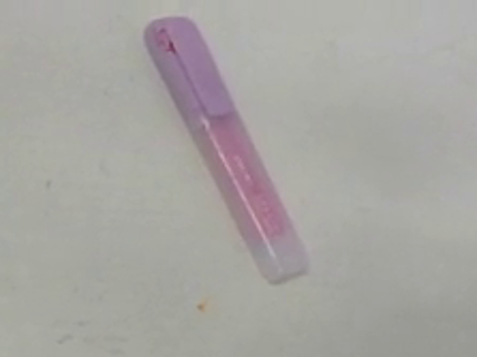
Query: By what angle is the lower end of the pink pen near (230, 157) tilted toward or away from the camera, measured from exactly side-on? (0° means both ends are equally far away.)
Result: 8° toward
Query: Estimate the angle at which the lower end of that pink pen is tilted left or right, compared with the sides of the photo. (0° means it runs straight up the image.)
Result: 27° right
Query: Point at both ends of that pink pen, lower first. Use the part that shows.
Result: (291, 278) and (160, 18)
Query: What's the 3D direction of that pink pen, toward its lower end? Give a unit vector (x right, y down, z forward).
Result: (0.43, 0.90, -0.12)
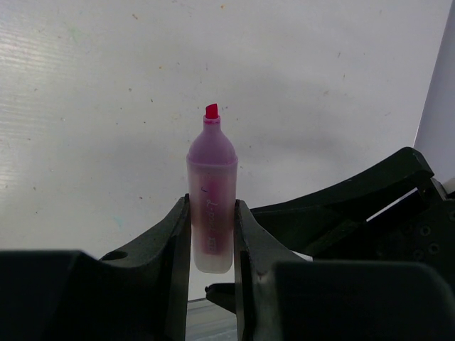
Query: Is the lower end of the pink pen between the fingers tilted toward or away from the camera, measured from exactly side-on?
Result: away
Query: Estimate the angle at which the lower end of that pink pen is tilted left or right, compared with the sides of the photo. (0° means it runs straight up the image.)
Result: 1° left
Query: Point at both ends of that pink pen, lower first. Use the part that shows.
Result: (211, 273) and (213, 104)
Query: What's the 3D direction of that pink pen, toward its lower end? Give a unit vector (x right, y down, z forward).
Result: (-0.04, 0.86, 0.50)
